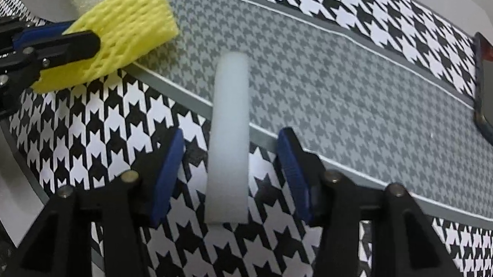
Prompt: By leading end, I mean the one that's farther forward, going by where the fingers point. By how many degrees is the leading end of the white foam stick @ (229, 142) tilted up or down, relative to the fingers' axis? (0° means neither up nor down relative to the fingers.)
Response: 42 degrees up

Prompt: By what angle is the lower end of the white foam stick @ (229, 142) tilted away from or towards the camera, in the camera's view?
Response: 18 degrees towards

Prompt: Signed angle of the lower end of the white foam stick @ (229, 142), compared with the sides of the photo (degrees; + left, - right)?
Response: 3

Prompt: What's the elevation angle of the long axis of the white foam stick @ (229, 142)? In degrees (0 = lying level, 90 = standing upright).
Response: 1 degree

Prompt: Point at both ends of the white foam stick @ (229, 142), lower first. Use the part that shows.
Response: (225, 231) and (233, 52)

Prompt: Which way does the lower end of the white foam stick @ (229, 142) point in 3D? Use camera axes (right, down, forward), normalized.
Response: [-0.01, 0.96, -0.29]

